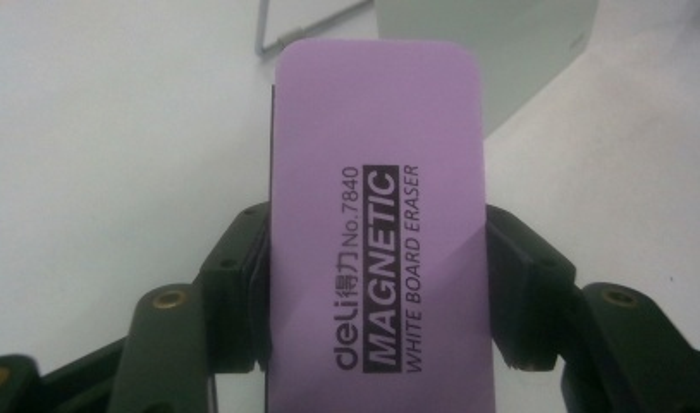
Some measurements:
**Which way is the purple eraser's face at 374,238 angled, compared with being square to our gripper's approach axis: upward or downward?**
Up

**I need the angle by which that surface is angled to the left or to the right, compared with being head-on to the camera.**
Right by 8 degrees

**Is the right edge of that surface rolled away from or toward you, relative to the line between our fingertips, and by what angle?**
Away by 2 degrees

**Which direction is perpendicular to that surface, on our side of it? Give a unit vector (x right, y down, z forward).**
x=0.08, y=-0.11, z=-0.99

